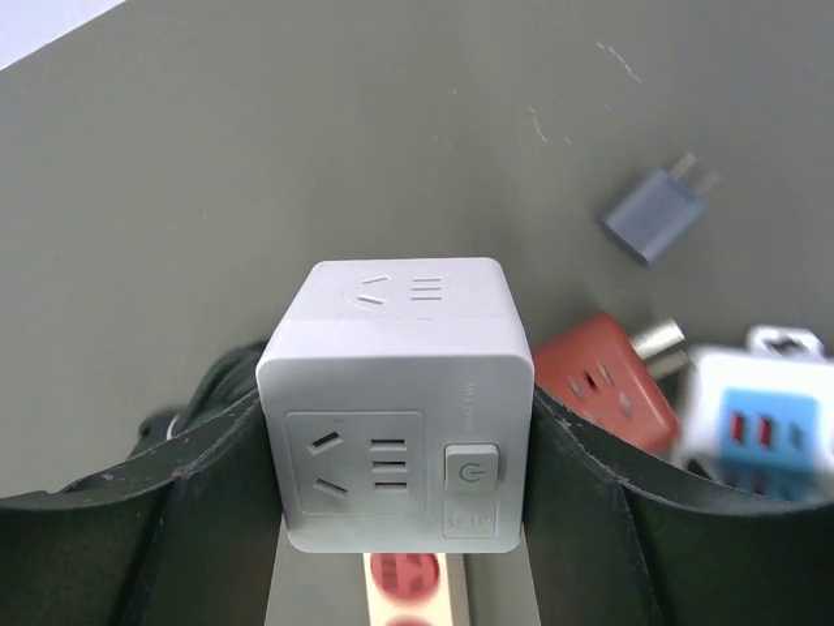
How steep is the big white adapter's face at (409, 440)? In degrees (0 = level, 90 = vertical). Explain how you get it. Normal (right, down, forward): x=-0.04, y=0.39, z=-0.92
Up: x=-0.32, y=0.00, z=-0.95
Result: 28 deg.
